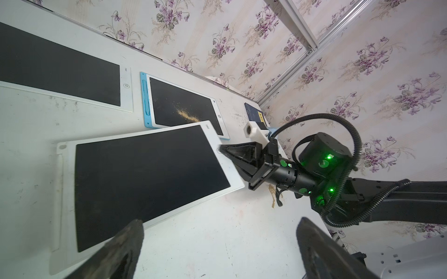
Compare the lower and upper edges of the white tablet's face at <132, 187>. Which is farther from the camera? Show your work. Normal (right, down, forward): (0.27, -0.62, -0.74)
Result: upper
